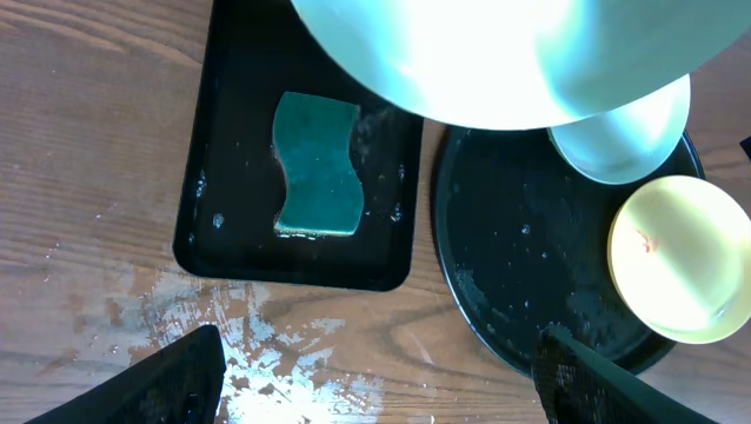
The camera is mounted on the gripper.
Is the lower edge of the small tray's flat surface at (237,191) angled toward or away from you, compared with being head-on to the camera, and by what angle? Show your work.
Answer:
Normal (right, down, forward): (0.26, -0.07, -0.96)
Result: 7° toward.
